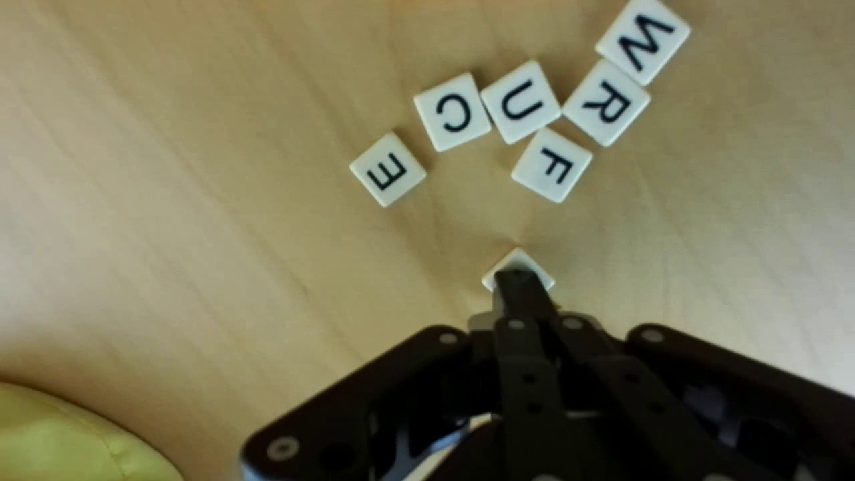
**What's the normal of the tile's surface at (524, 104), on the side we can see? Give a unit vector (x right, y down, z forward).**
(-0.08, 0.39, -0.92)

